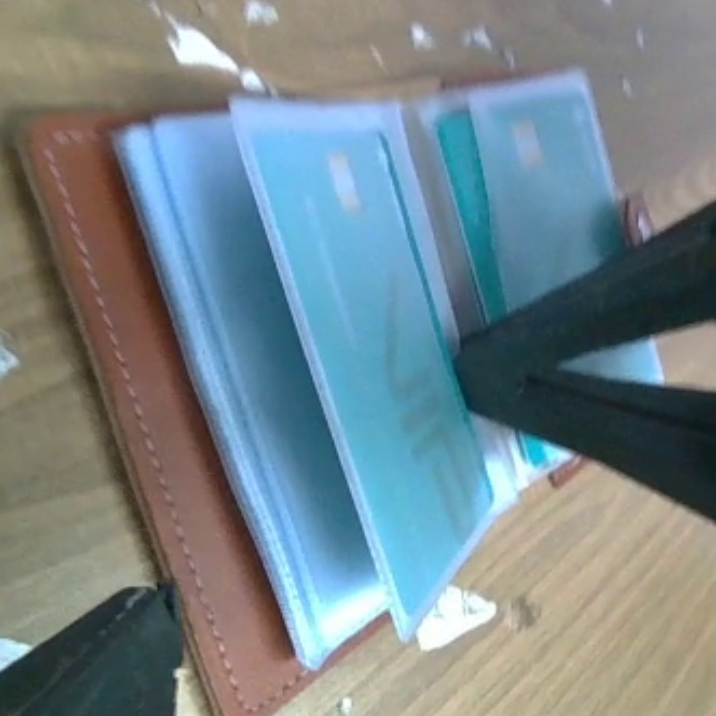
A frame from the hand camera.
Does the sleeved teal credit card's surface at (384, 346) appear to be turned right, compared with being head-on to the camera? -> yes
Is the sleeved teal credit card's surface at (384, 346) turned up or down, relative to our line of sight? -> up
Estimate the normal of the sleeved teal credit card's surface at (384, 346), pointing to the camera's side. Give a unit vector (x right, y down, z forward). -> (0.82, -0.20, -0.54)
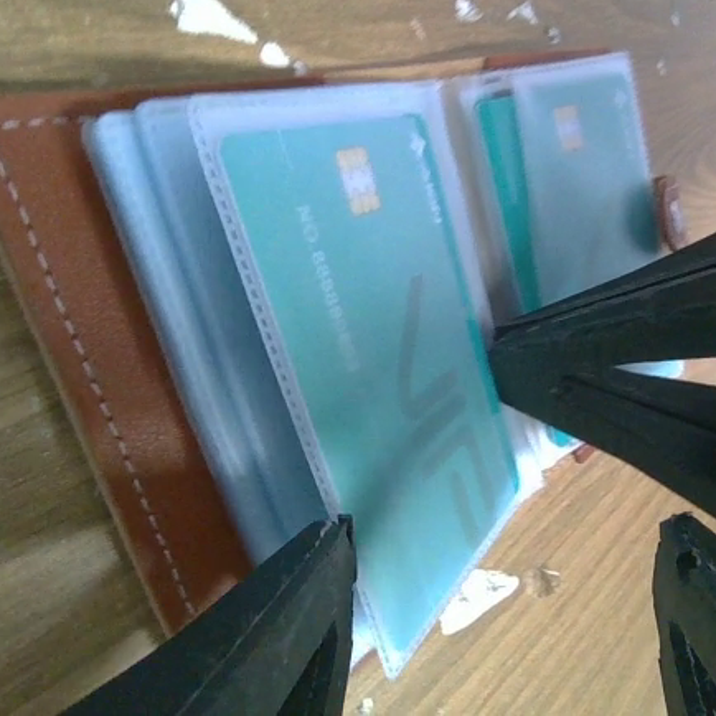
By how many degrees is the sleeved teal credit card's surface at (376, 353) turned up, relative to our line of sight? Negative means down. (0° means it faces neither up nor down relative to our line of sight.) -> 5
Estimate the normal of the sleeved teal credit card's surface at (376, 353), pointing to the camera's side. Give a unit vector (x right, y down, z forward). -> (0.71, -0.06, -0.71)
